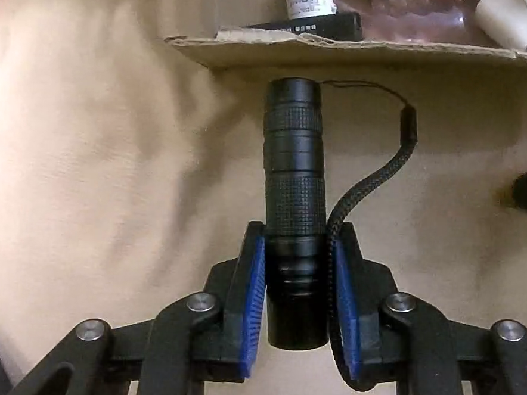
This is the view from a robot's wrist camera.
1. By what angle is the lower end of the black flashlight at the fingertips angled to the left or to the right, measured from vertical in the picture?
Right by 1°
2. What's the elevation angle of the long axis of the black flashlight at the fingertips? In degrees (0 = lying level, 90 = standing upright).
0°
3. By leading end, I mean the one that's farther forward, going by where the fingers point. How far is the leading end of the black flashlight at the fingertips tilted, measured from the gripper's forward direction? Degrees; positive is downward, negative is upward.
-60
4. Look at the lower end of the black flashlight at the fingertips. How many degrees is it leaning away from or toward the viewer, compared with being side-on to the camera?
Toward by 3°
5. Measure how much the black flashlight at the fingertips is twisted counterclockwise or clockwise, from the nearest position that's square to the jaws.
CCW by 1°
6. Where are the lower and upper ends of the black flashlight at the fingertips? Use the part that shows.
(299, 350) and (295, 77)
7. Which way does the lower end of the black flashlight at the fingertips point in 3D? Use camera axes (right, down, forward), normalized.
(0.00, 1.00, -0.09)
